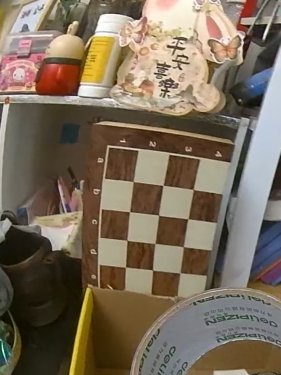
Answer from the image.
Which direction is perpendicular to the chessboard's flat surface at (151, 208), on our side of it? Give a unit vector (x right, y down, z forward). [-0.15, 0.23, -0.96]
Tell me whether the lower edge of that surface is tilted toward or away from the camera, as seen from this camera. Away from the camera
